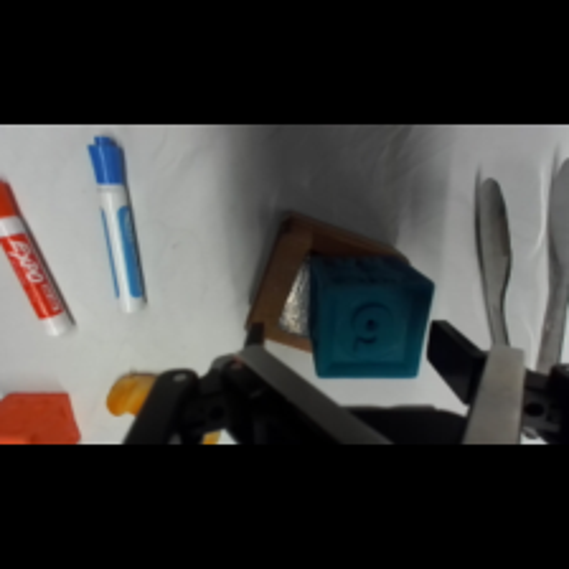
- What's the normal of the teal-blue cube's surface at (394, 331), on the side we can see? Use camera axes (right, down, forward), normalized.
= (0.00, 0.32, -0.95)
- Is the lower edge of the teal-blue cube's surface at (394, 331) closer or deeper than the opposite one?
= deeper
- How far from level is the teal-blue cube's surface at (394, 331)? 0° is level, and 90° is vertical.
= 1°
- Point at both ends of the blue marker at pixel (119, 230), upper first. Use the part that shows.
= (104, 138) and (133, 311)
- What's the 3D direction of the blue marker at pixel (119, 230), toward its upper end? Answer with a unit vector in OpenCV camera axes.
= (0.01, -0.95, -0.31)
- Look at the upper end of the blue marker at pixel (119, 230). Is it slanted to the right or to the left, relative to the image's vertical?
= left
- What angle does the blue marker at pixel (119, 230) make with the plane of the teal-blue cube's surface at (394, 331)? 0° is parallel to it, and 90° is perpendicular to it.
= 0°
